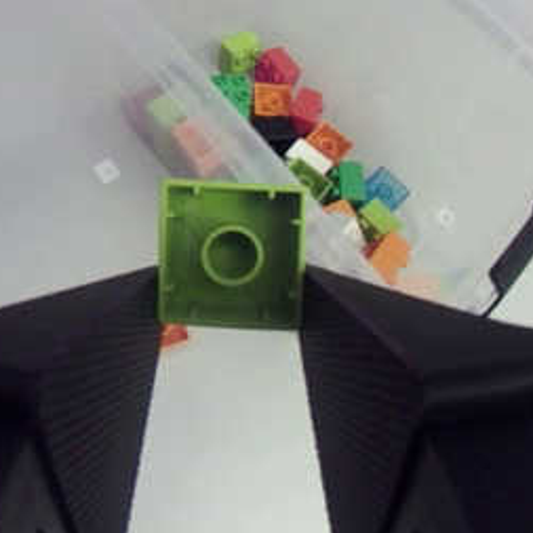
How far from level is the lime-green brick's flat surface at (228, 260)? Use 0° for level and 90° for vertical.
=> 22°
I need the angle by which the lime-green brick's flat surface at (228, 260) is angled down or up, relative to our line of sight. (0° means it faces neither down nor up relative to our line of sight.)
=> down by 3°
